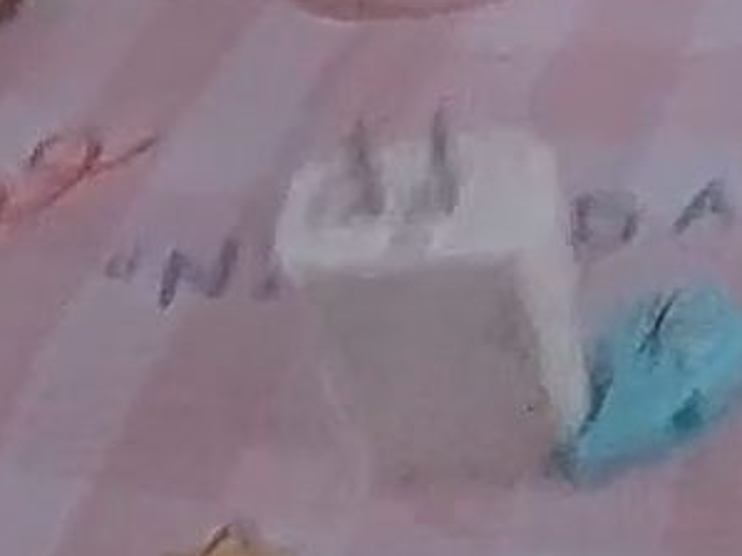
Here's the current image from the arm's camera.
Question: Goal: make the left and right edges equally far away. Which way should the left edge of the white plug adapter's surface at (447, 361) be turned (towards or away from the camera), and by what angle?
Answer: Turn it 10 deg towards the camera.

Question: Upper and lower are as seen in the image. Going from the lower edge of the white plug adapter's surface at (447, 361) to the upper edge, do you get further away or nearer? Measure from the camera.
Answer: Nearer.

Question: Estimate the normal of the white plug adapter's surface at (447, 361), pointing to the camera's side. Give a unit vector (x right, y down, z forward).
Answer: [-0.16, 0.67, -0.73]

